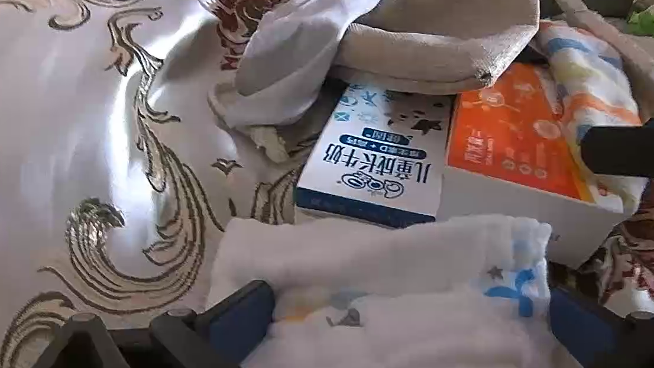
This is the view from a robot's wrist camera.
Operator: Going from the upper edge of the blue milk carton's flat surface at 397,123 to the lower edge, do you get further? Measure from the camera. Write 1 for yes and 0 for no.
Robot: 0
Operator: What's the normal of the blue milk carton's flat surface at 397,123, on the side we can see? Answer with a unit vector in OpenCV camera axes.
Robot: (0.05, -0.75, -0.65)
